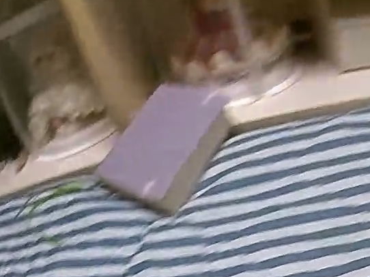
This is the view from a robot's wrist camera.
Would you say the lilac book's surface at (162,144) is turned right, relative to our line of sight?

no

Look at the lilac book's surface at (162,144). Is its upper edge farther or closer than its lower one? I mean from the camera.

farther

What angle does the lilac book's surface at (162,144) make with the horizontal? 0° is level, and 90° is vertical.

14 degrees

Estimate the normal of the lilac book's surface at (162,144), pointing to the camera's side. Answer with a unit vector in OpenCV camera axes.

[-0.32, -0.60, -0.74]

